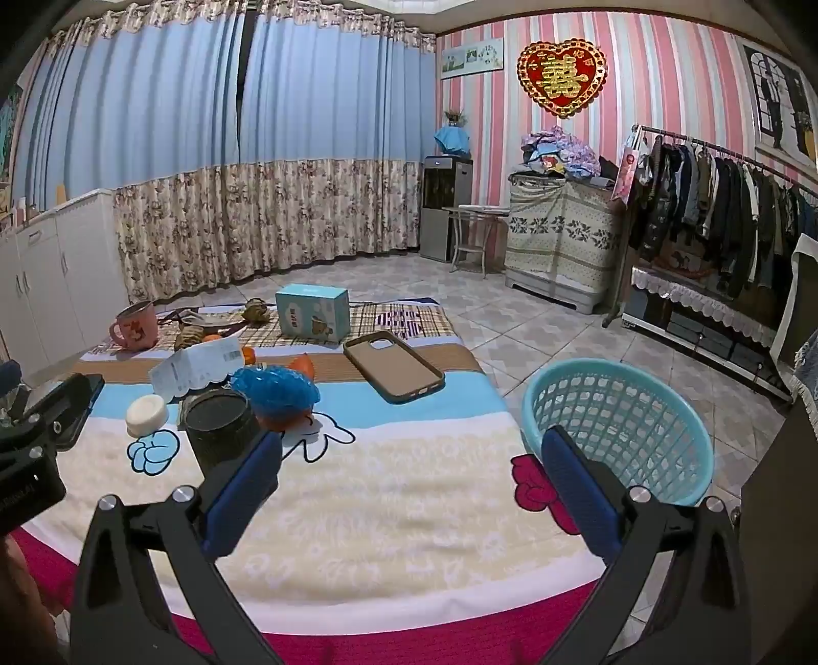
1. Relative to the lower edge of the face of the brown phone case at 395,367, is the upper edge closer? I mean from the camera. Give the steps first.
Normal (right, down, forward): x=0.01, y=-0.90, z=-0.43
Result: no
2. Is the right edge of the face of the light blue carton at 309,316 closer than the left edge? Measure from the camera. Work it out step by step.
Normal (right, down, forward): x=-0.27, y=0.38, z=-0.88
Result: yes
